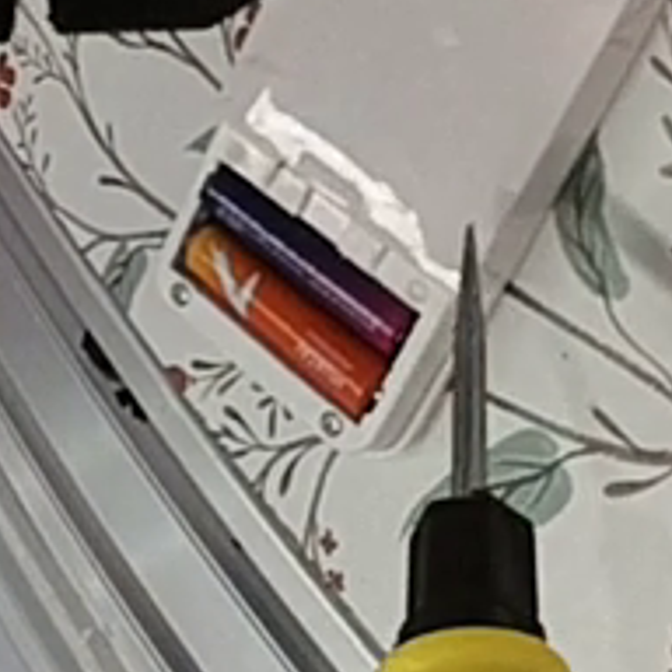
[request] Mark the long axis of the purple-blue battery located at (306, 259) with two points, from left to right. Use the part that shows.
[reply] (206, 181) and (407, 337)
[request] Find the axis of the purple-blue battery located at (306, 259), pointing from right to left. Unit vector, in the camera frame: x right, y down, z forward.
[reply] (-0.71, -0.56, 0.42)
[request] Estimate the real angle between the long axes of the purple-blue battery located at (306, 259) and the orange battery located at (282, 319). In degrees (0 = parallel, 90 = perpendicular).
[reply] 1 degree
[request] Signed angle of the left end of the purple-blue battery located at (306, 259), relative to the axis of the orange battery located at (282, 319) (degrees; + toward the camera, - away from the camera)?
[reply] 0
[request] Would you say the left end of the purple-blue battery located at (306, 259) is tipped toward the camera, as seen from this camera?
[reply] nope
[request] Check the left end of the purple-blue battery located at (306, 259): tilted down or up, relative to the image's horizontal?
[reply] up
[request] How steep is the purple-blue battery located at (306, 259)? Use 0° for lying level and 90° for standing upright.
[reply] 8 degrees
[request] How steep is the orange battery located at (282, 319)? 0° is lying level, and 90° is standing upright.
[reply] 8 degrees
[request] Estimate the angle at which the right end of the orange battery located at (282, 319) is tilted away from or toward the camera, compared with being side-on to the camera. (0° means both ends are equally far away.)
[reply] 28 degrees toward
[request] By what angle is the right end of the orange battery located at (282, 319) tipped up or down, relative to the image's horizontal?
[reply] 40 degrees down
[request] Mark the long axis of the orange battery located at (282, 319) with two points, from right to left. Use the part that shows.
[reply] (377, 397) and (187, 239)
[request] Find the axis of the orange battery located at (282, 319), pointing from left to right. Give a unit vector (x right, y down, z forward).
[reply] (0.70, 0.57, -0.42)
